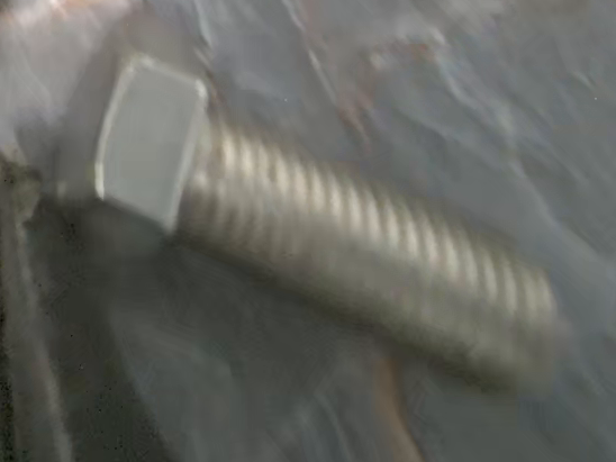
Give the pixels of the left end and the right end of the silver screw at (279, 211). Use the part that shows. (72, 108) and (559, 349)
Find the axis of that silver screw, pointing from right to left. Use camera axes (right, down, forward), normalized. (-0.82, -0.31, -0.48)
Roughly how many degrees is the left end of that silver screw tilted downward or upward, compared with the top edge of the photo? 26 deg up
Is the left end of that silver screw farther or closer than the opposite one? closer
